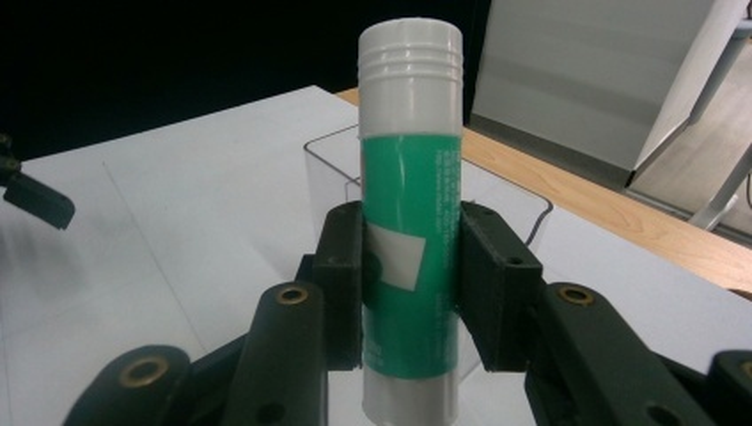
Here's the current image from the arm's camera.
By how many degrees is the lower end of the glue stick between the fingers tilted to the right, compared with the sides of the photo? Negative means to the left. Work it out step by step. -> Ends: lower (406, 425); upper (410, 18)
Result: -1
